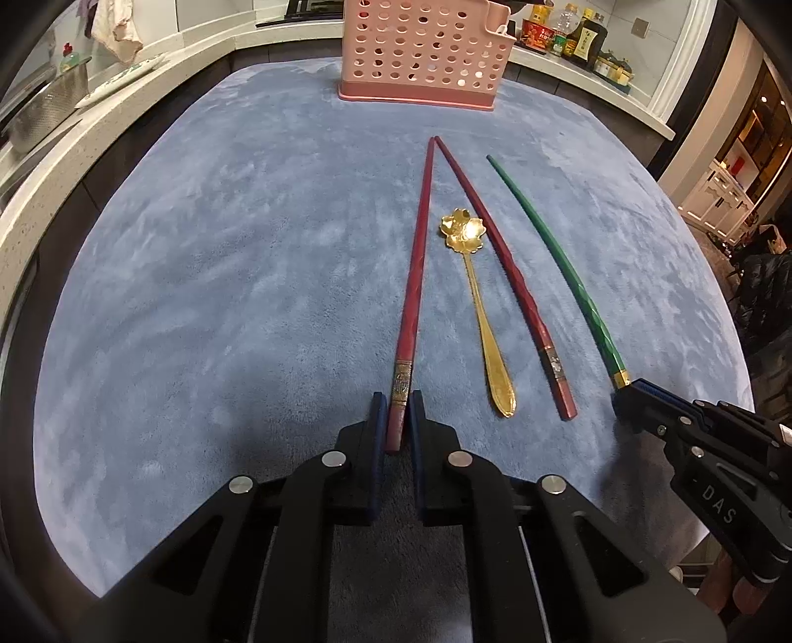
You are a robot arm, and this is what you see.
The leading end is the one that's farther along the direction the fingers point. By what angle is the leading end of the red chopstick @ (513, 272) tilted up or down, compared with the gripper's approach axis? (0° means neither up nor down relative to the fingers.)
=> Up by 48 degrees
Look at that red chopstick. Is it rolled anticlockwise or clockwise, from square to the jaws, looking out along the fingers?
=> Anticlockwise
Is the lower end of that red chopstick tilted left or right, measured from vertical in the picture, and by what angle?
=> Right by 25 degrees
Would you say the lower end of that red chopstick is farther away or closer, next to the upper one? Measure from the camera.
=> Closer
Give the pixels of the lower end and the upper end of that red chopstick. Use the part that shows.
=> (570, 419) and (435, 136)
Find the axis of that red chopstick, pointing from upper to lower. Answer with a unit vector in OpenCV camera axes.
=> [0.21, 0.88, -0.44]
